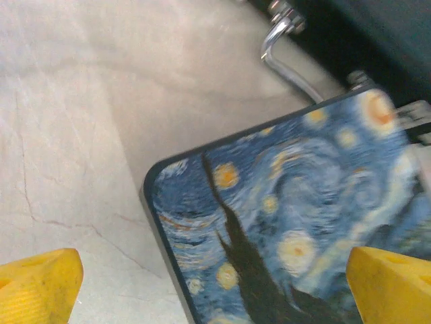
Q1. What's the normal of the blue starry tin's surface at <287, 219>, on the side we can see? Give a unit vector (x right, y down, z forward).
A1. x=0.33, y=-0.16, z=-0.93

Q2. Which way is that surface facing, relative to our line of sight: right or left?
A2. right

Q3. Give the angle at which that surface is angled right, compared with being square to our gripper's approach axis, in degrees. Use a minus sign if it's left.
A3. 22

